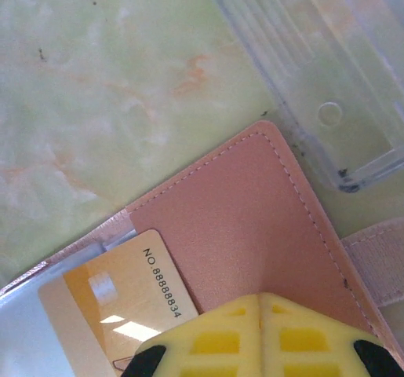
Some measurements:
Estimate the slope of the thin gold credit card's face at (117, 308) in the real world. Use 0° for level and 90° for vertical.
6 degrees.

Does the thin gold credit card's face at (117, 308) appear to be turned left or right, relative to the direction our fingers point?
Left.

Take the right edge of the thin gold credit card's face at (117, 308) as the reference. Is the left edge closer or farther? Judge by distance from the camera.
Farther.

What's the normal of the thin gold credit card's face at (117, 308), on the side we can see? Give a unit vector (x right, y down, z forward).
(-0.41, 0.01, -0.91)

